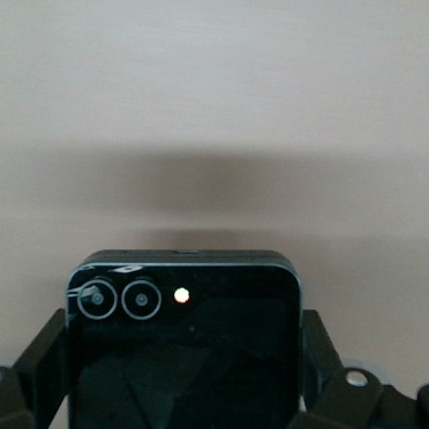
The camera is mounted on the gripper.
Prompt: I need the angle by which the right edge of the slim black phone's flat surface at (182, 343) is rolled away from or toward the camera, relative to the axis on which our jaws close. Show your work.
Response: Normal (right, down, forward): x=0.02, y=0.16, z=-0.99
Line between the fingertips: x=1.00, y=-0.02, z=-0.01
Result: 1° away

